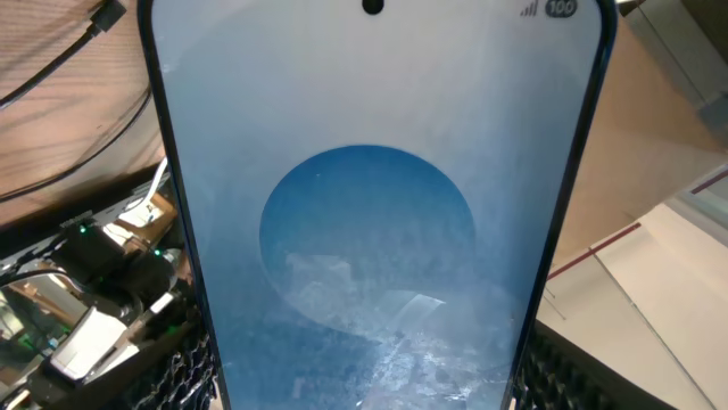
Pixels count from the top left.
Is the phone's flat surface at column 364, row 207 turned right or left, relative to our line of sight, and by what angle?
3 deg left

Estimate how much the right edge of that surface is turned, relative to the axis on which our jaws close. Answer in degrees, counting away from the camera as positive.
-2

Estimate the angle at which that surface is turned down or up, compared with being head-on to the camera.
23 deg down

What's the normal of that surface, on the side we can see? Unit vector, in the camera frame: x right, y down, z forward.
[-0.05, 0.38, -0.92]

